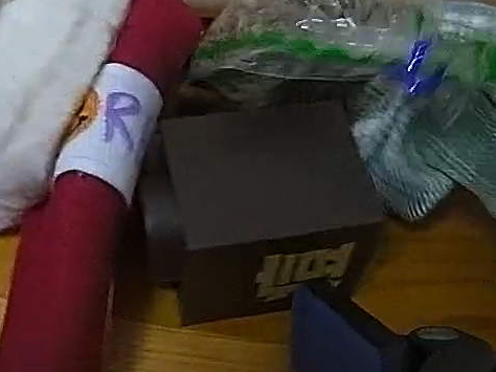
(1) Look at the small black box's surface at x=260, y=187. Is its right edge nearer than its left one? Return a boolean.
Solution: false
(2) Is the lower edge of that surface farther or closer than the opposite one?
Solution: closer
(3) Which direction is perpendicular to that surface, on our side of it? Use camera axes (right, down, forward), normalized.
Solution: (0.11, -0.59, -0.80)
